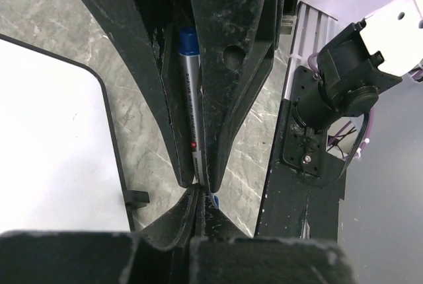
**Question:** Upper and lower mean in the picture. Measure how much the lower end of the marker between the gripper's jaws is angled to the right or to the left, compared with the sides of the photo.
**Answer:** Right by 4 degrees.

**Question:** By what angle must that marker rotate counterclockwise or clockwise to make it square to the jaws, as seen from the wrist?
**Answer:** Turn it CW by 1 degree.

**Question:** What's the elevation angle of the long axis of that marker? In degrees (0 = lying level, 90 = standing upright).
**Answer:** 58 degrees.

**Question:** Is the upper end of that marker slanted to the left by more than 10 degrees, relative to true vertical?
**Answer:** Yes.

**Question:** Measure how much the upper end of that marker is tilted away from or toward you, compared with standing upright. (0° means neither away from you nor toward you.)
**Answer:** Away by 22 degrees.

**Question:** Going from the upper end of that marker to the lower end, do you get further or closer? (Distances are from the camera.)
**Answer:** Further.

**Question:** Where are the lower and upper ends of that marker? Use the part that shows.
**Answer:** (199, 185) and (188, 27)

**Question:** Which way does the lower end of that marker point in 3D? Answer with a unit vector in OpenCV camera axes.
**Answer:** [0.02, 0.81, 0.59]

